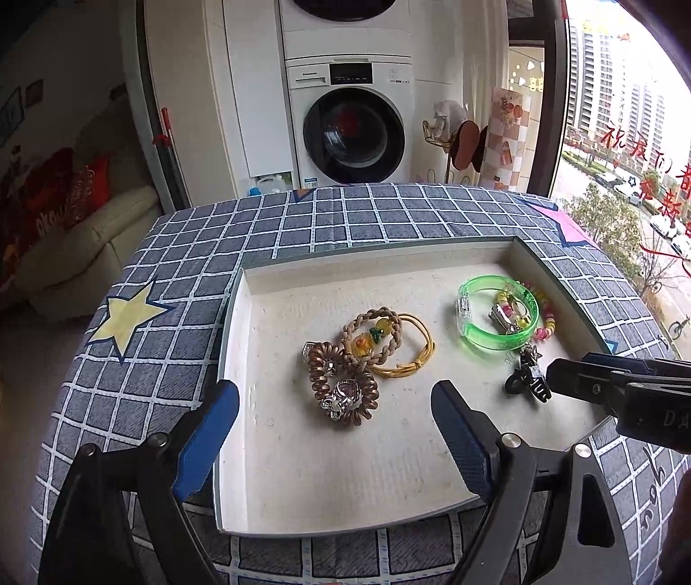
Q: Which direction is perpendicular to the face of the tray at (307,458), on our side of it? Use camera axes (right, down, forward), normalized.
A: [-0.05, -0.72, -0.69]
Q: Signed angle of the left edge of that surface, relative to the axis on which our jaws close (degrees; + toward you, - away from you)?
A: -5
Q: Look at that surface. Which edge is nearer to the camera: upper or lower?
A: Lower
